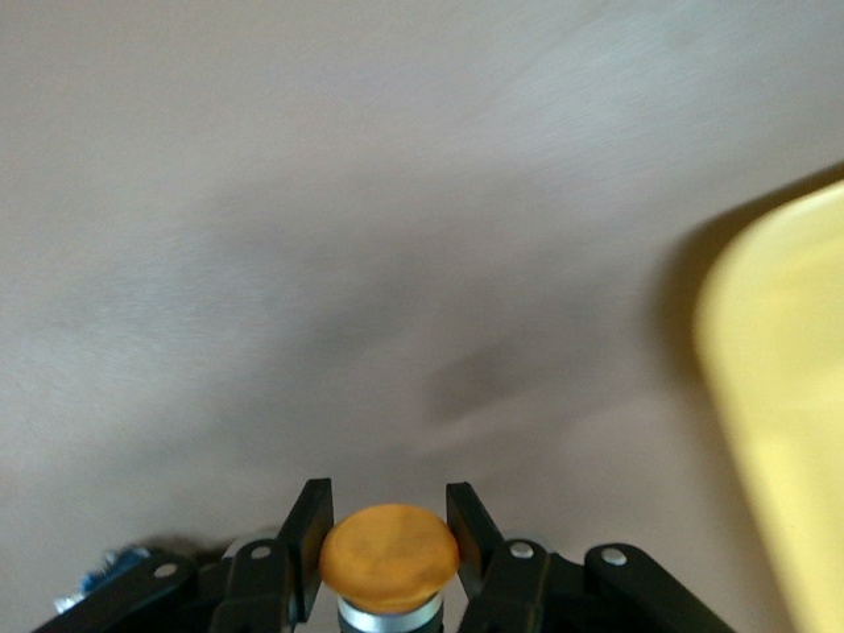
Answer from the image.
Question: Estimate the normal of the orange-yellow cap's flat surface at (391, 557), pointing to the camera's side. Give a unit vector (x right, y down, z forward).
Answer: x=-0.01, y=-0.93, z=-0.36

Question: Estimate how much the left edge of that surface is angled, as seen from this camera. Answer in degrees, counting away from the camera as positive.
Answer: 3

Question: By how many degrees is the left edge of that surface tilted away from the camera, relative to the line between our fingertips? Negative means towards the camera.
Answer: 0

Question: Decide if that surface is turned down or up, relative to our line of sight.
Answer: up

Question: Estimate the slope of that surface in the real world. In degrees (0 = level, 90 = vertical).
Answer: 83 deg

